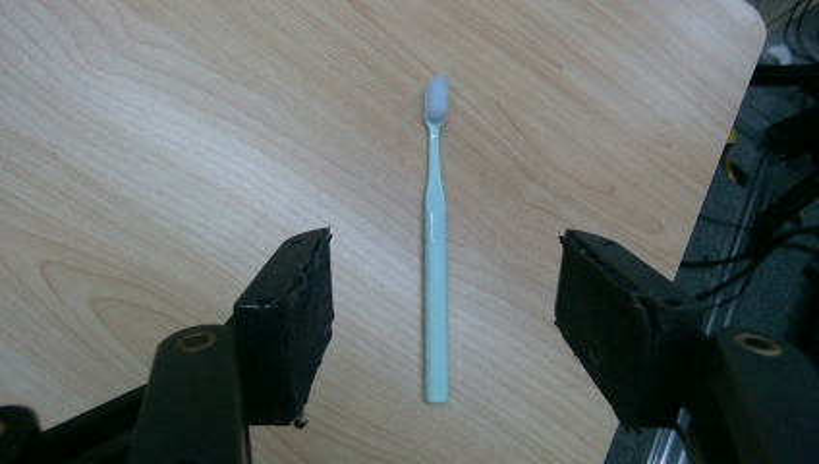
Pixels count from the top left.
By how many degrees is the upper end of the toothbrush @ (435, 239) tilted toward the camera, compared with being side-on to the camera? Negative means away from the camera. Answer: -15
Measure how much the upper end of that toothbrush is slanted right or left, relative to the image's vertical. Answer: 1° left
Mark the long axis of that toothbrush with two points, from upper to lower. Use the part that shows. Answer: (434, 76) and (437, 403)
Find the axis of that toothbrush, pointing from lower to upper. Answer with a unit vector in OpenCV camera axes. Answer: x=0.01, y=-0.97, z=0.25
